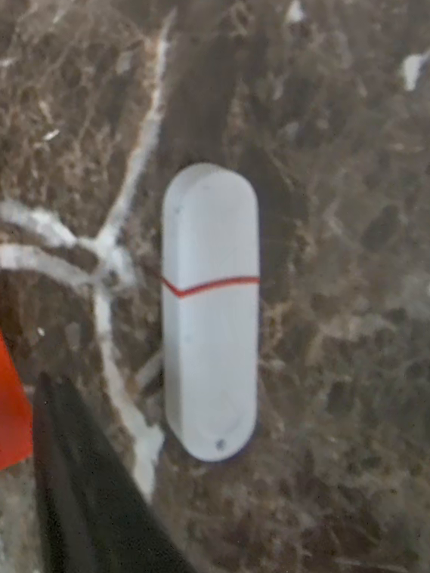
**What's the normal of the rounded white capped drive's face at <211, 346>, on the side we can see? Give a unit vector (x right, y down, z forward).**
[0.52, 0.43, -0.74]

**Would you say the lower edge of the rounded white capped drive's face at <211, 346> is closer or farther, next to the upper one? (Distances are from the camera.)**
Farther

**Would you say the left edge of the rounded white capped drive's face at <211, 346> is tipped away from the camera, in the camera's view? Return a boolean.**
False

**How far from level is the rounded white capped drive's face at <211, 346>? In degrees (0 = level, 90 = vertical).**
2 deg

